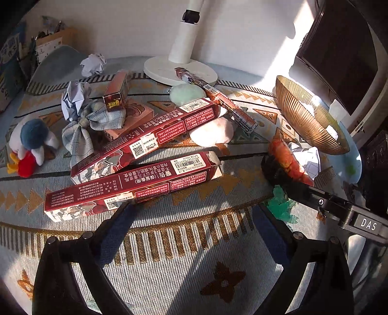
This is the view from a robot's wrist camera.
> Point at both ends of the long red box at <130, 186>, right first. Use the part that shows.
<219, 160> and <44, 210>
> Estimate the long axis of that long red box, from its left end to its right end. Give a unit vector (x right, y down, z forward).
x=0.88, y=-0.24, z=0.42
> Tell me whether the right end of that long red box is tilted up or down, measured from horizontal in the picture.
up
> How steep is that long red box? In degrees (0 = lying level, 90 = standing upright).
2°
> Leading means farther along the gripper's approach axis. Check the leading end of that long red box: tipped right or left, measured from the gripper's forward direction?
right
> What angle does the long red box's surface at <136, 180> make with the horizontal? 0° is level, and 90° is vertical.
3°
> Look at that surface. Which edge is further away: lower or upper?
upper
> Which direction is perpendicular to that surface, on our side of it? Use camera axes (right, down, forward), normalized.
x=0.21, y=-0.60, z=-0.77
